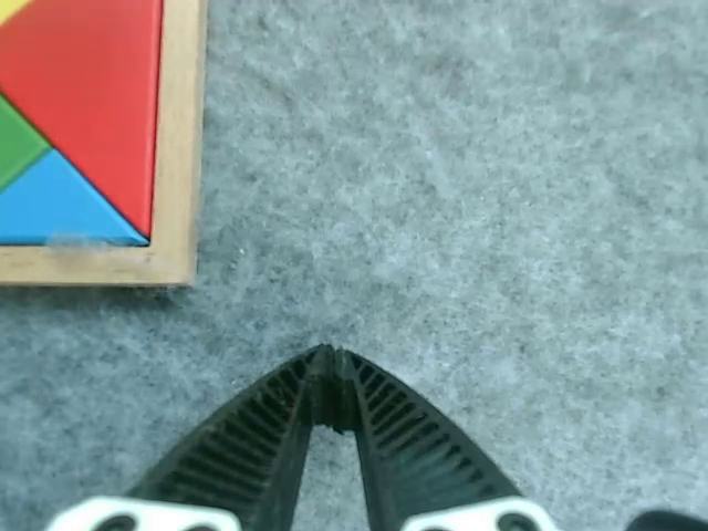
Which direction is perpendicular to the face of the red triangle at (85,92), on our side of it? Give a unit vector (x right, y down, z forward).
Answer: (0.09, -0.14, -0.99)
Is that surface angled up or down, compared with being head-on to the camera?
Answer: up
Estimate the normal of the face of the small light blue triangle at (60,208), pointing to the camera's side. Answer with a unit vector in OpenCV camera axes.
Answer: (0.07, -0.11, -0.99)
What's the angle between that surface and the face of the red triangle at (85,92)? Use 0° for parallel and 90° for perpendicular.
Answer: 2 degrees
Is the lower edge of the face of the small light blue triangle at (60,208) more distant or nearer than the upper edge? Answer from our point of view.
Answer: nearer
